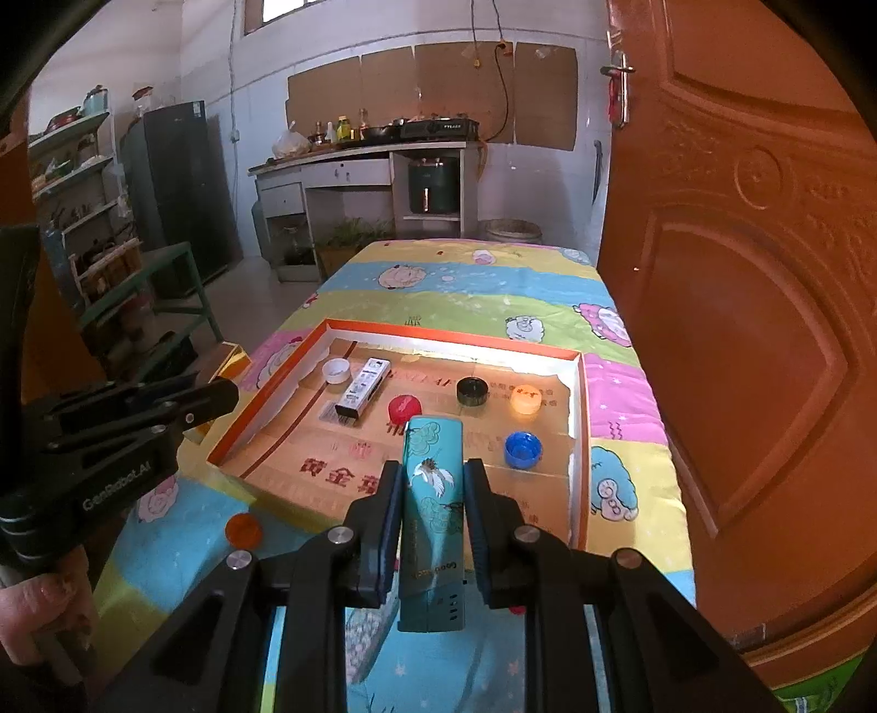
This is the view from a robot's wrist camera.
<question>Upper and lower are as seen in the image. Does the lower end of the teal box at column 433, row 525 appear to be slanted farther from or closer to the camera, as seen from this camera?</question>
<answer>Closer.</answer>
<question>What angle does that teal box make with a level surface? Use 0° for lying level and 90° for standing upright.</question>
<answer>12°.</answer>
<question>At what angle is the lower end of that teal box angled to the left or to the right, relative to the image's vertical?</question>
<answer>1° left.</answer>
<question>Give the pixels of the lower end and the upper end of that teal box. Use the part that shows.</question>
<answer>column 432, row 632 and column 434, row 416</answer>
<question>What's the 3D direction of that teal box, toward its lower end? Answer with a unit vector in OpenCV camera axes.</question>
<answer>x=0.00, y=0.75, z=-0.66</answer>
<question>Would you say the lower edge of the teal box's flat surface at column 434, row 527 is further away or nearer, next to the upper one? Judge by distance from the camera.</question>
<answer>Nearer.</answer>
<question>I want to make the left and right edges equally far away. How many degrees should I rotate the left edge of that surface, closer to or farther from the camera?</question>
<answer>Turn it 5° farther from the camera.</answer>
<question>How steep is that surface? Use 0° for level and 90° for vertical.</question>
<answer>13°.</answer>
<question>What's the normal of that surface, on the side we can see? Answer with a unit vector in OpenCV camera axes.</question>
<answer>x=0.09, y=-0.66, z=-0.75</answer>
